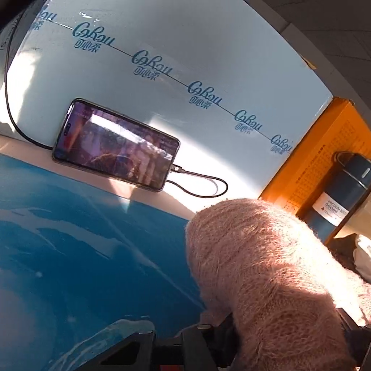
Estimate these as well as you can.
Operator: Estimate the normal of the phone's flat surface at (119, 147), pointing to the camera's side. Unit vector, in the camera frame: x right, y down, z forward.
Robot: (0.45, 0.19, -0.88)
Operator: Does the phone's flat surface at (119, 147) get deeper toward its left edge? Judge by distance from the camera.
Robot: no
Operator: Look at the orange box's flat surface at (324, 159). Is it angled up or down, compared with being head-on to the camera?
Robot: down
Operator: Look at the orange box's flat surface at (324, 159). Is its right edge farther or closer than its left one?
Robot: farther
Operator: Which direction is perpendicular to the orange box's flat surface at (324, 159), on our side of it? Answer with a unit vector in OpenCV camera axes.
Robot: (0.29, 0.44, -0.85)
